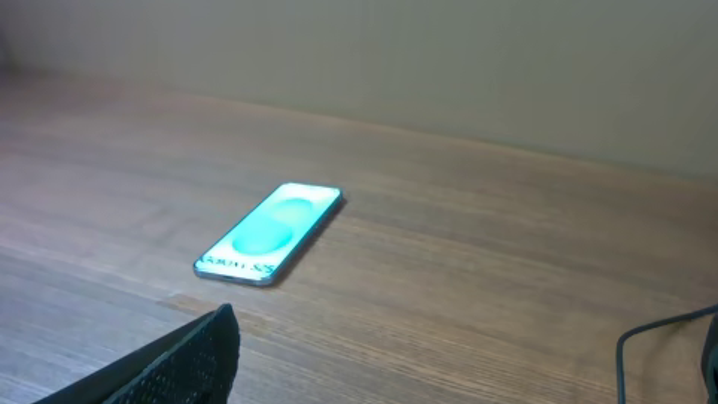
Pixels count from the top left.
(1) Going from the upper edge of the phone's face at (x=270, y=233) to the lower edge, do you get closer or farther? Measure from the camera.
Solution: closer
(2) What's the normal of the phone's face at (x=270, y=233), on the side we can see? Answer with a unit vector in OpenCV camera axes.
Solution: [-0.06, -0.85, -0.52]
